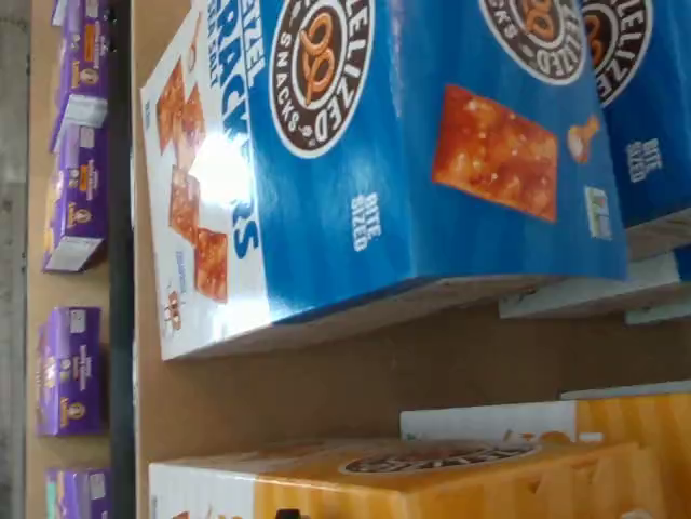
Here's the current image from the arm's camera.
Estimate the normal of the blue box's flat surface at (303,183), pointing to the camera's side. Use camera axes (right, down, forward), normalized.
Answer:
x=-0.85, y=-0.03, z=-0.53
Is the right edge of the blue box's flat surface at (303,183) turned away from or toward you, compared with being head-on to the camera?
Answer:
Toward.
